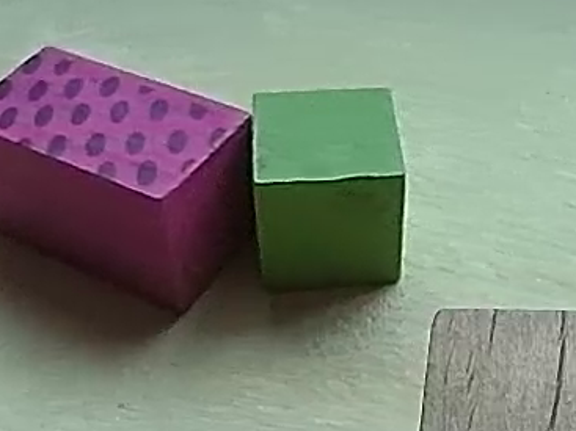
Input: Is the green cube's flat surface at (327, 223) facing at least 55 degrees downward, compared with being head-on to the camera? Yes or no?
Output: No
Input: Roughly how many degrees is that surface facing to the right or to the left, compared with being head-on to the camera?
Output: 6 degrees right
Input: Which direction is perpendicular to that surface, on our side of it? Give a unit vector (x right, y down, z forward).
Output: x=0.05, y=0.66, z=-0.75
